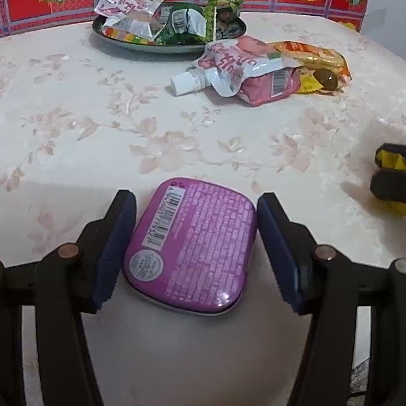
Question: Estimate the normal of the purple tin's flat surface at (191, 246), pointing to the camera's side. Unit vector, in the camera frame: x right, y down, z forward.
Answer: x=0.08, y=-0.50, z=-0.86

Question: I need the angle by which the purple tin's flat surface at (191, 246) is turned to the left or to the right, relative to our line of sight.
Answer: 3 degrees to the right

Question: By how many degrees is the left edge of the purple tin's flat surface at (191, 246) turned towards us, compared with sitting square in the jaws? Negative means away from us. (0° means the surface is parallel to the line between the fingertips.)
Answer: 3

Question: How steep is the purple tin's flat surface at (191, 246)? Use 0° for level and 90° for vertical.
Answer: 5 degrees

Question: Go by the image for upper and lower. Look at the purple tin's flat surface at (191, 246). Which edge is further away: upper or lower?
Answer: the upper edge

